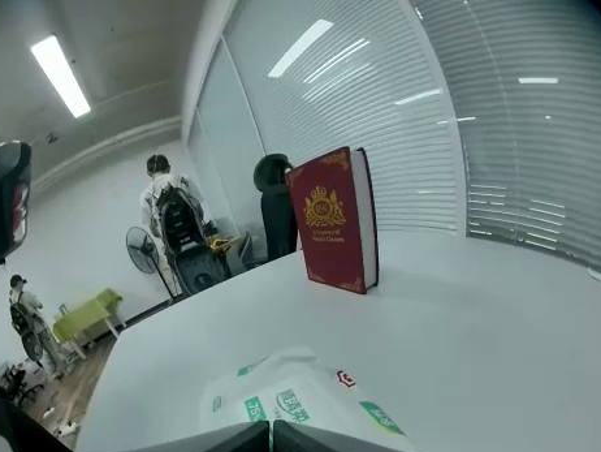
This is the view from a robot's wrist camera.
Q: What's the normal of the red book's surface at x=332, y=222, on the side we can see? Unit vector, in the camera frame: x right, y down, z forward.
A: x=-0.78, y=0.23, z=-0.58
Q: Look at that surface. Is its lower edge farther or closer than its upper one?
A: Farther.
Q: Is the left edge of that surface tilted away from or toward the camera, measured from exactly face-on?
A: Away.
